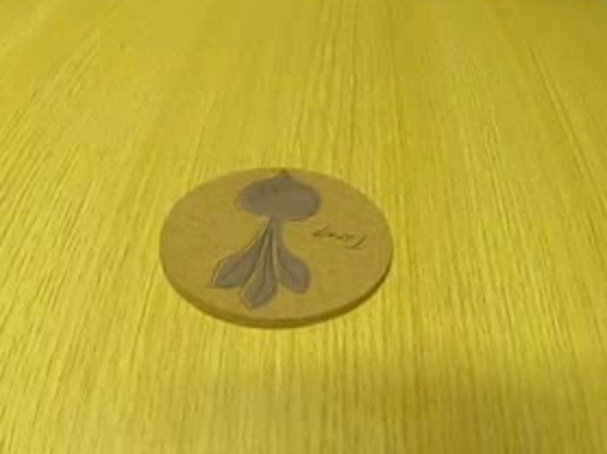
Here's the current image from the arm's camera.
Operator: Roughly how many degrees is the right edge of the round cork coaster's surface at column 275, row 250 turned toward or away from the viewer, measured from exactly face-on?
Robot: away from the viewer by 1 degree
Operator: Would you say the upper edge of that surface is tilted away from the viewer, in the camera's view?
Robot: yes
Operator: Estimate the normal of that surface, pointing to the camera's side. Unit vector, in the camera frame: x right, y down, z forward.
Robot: (0.05, -0.74, -0.68)
